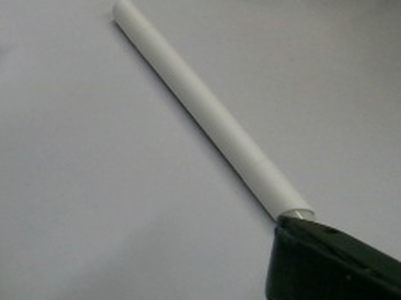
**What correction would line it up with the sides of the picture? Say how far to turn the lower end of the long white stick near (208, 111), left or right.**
turn it 39 deg left

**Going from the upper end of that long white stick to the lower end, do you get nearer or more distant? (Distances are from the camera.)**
nearer

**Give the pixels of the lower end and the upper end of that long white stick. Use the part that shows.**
(300, 226) and (117, 0)

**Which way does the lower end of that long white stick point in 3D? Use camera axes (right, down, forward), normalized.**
x=0.54, y=0.74, z=-0.40

